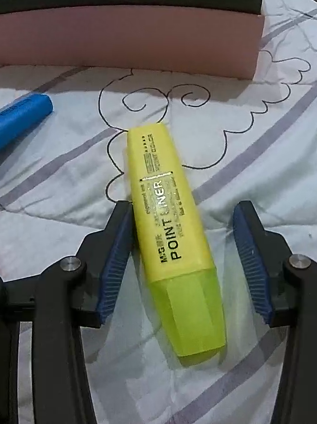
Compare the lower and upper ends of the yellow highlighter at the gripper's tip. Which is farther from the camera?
Upper
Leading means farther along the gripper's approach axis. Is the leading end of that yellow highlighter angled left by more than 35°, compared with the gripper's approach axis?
No
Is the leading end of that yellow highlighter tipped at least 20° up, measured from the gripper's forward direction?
Yes
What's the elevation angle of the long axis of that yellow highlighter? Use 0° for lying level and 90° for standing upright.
0°
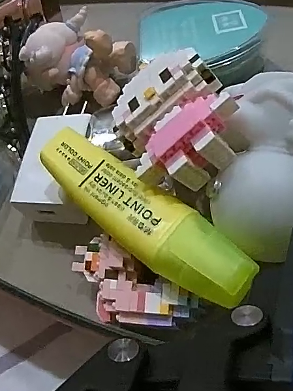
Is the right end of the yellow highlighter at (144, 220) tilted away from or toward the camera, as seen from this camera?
Toward
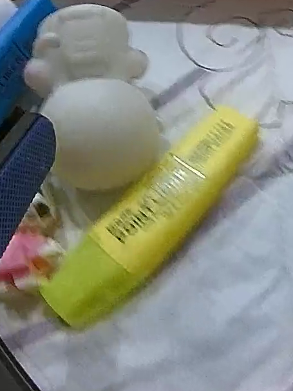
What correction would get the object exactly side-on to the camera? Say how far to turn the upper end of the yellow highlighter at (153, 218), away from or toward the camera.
Turn it 8° toward the camera
